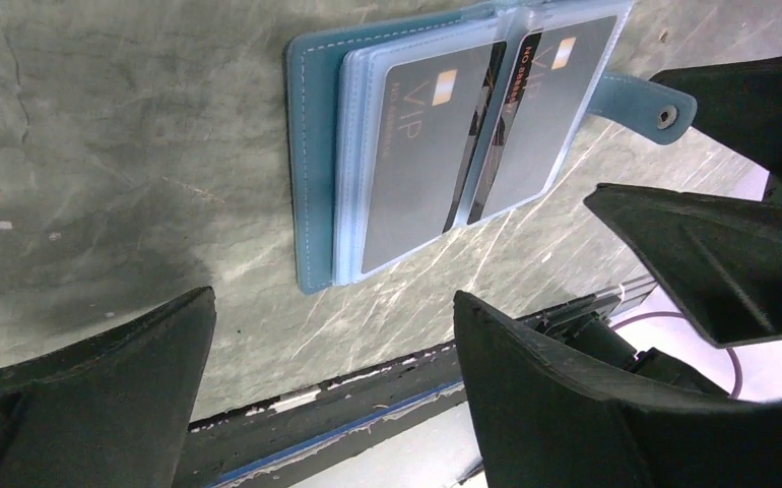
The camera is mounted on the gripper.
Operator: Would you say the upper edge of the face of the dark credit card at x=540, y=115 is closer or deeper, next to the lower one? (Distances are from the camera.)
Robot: Closer
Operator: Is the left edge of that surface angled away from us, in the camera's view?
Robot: No
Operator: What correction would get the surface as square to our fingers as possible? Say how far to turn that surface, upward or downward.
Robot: Turn it 5 degrees downward
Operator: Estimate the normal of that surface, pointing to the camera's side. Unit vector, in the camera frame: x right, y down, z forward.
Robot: (0.58, 0.61, -0.54)
